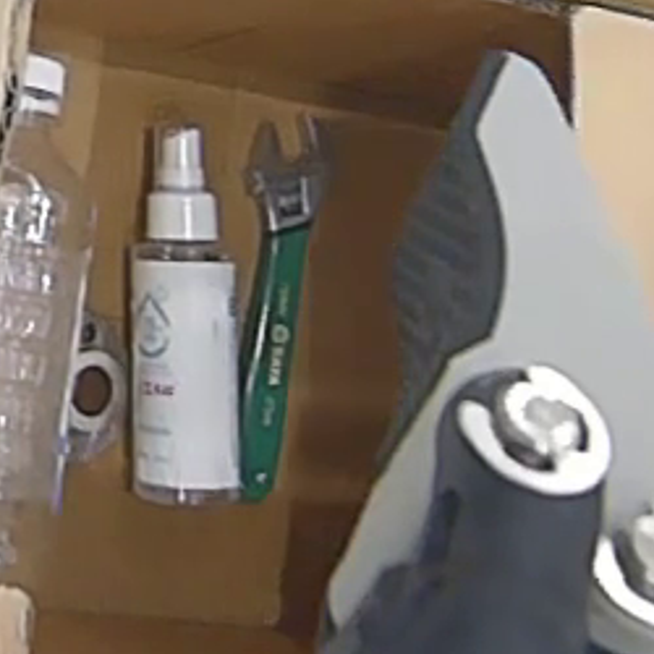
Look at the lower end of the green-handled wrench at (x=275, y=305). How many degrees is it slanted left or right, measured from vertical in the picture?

6° left

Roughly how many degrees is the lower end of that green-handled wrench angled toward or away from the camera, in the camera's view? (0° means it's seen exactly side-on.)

5° toward

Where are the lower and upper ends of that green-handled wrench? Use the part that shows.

(x=254, y=501) and (x=294, y=117)

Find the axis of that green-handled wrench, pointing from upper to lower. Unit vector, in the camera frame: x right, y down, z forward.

(-0.12, 0.99, -0.08)

